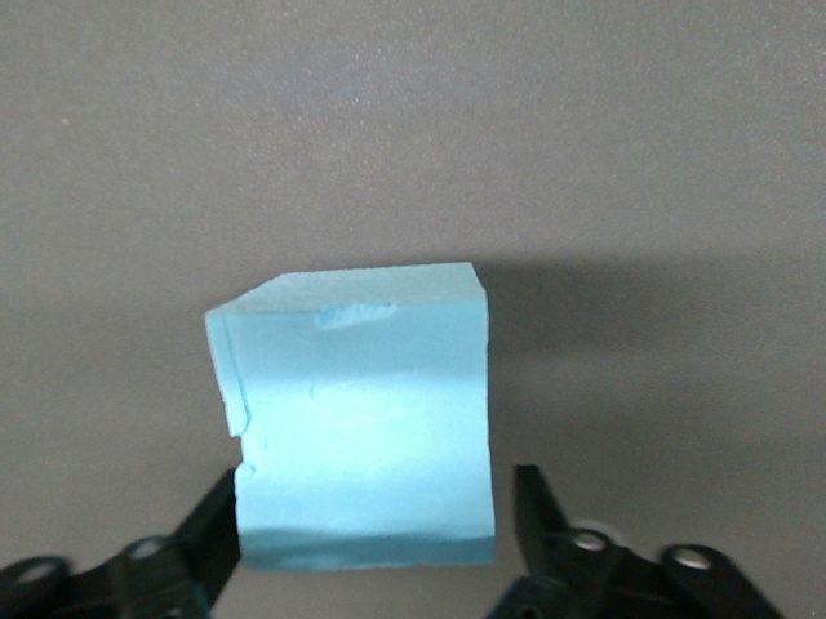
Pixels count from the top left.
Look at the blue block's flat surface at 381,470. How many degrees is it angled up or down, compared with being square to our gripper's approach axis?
7 degrees down.
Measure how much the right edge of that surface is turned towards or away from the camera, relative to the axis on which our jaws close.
2 degrees towards.
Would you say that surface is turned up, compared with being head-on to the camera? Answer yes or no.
No.
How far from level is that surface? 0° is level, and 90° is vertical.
1 degree.
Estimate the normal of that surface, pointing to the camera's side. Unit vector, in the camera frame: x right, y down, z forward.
x=-0.05, y=0.19, z=-0.98
